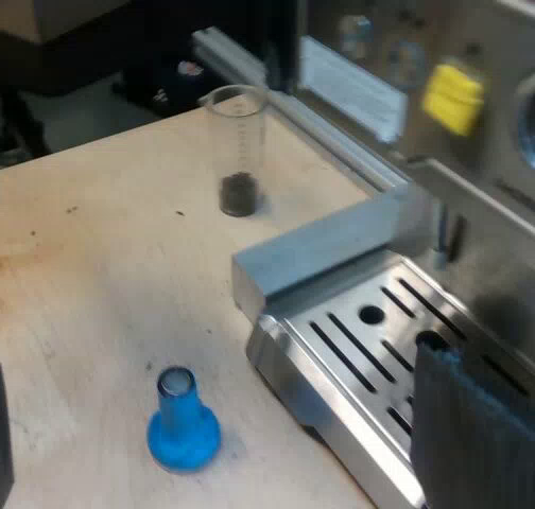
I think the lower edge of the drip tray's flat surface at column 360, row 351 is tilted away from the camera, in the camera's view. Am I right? No.
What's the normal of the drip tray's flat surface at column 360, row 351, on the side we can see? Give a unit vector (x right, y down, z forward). x=0.01, y=-0.72, z=-0.69
